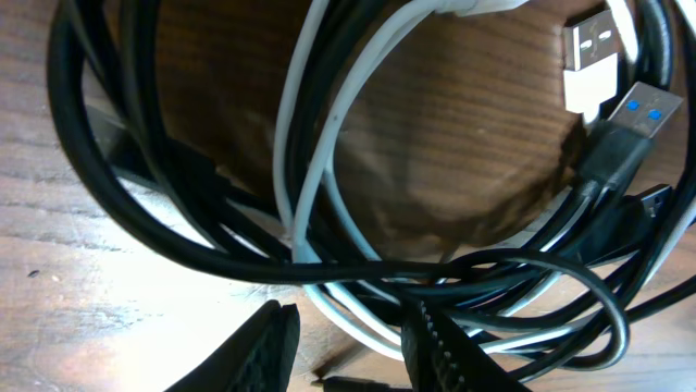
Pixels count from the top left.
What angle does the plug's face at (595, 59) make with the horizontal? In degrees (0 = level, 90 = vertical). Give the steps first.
Normal (right, down, forward): [0.24, 0.36, -0.90]
Up: [0.26, 0.49, -0.83]
Result: 8°.
